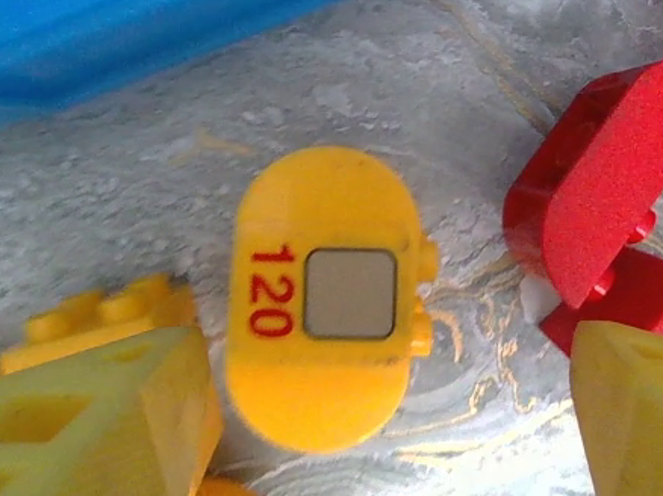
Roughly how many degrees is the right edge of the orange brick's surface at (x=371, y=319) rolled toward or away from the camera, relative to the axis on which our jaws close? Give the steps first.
Normal (right, down, forward): [-0.03, 0.17, -0.99]
Line between the fingertips: [1.00, 0.01, -0.09]
Result: 3° away from the camera
